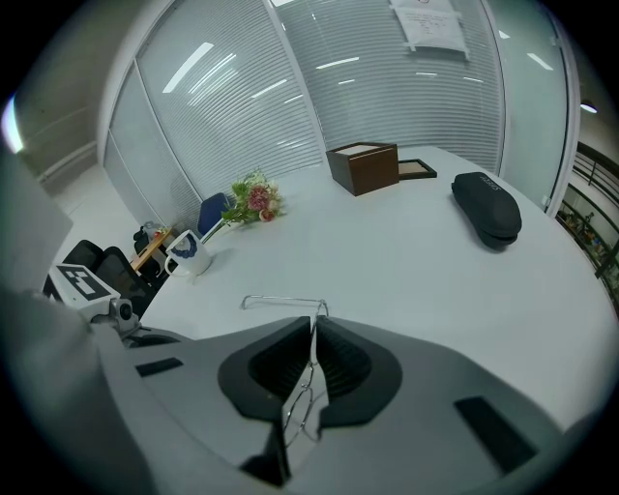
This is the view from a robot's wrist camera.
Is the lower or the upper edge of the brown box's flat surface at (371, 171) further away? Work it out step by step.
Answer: Normal (right, down, forward): (0.12, 0.60, -0.79)
Result: the lower edge
